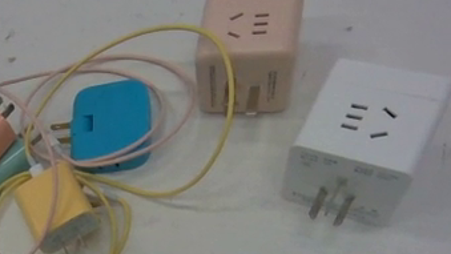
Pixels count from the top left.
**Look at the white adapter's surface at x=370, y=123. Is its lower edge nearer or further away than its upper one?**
nearer

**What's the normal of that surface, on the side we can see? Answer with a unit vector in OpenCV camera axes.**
(-0.05, -0.59, -0.80)

